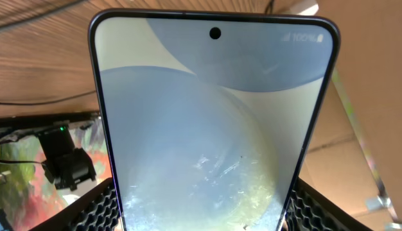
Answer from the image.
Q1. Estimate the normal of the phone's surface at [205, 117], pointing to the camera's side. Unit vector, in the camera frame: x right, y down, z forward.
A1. [-0.02, 0.42, -0.91]

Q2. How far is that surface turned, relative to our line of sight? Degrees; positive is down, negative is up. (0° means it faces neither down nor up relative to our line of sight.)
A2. 25

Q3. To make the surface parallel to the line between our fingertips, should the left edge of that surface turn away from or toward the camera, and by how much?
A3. Turn it 2 degrees toward the camera

